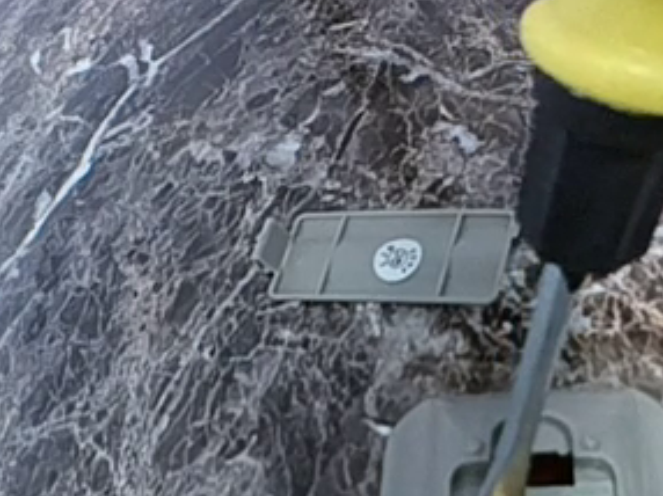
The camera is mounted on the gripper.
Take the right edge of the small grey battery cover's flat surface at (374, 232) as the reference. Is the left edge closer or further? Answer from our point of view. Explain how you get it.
Normal (right, down, forward): x=-0.41, y=-0.56, z=-0.72
Result: Further.

